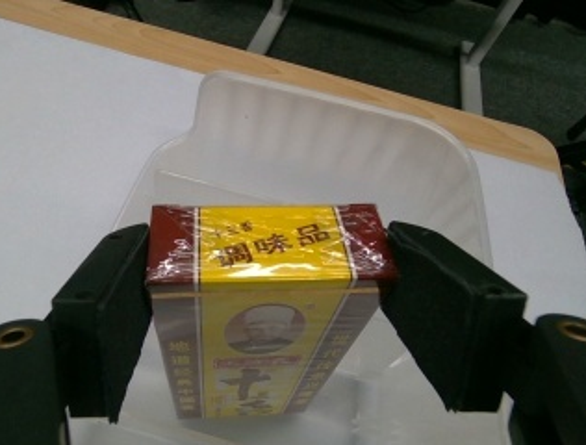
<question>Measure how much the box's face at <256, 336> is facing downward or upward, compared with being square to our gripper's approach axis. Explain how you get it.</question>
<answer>Normal (right, down, forward): [0.16, 0.75, -0.65]
Fingers: [-0.14, -0.31, 0.94]
Result: down by 30°</answer>
